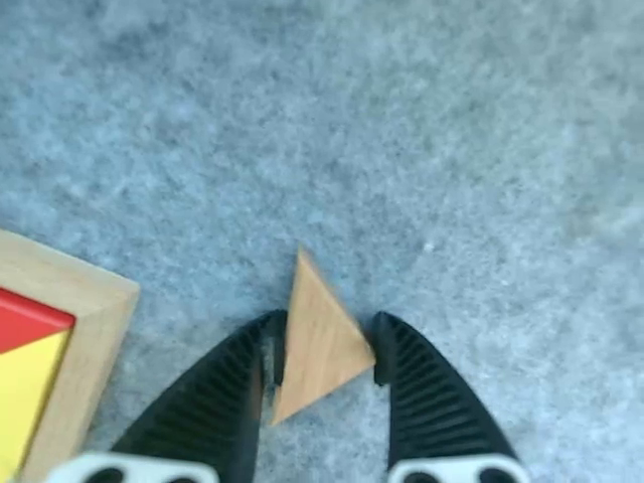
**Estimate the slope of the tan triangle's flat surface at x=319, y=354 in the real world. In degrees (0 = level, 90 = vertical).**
10°

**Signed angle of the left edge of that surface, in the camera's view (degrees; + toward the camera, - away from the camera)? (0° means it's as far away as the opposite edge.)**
-7

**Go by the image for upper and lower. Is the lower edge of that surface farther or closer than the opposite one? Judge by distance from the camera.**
Farther

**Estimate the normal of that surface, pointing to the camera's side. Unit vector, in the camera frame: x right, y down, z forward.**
(-0.11, 0.14, -0.98)

